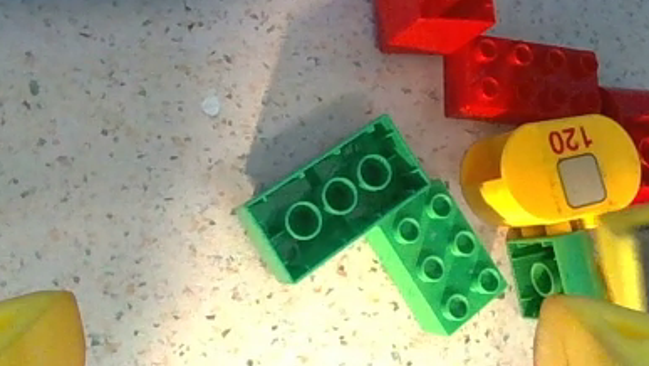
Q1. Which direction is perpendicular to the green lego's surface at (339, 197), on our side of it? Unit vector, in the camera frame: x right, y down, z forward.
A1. (0.23, -0.19, -0.96)

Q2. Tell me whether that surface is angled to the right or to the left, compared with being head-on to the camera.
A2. right

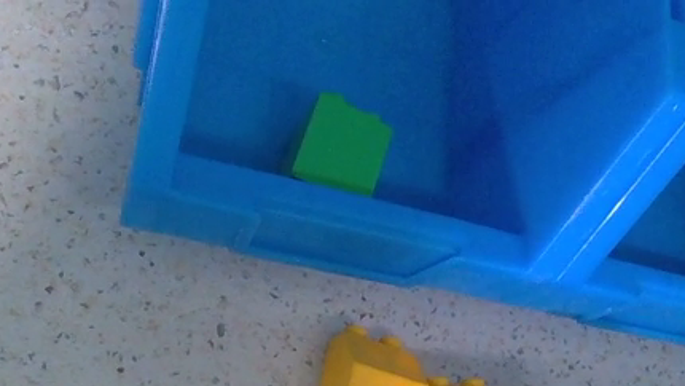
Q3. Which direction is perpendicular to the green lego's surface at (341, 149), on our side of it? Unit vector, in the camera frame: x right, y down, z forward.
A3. (0.38, -0.42, -0.82)

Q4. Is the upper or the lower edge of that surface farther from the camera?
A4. upper

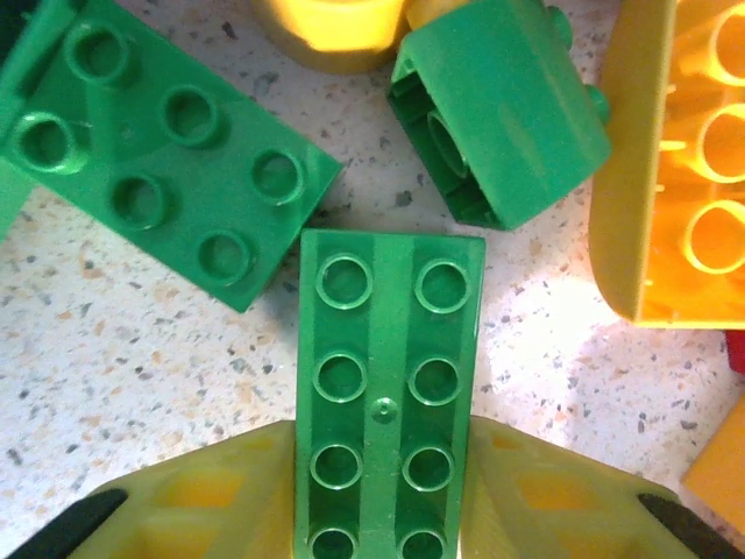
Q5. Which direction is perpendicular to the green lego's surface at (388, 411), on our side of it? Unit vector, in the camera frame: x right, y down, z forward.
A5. (0.04, 0.16, -0.99)

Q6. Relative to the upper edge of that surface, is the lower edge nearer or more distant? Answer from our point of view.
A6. more distant

